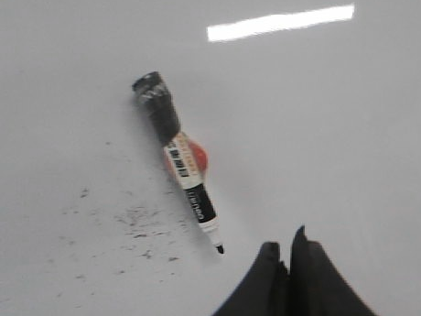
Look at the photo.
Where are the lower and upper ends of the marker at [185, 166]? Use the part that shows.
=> [222, 253] and [145, 74]
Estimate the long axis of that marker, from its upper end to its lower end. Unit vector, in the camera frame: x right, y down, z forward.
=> x=0.36, y=0.90, z=0.25
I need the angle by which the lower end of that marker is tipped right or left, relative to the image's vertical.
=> right by 23 degrees
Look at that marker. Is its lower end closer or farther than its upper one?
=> farther
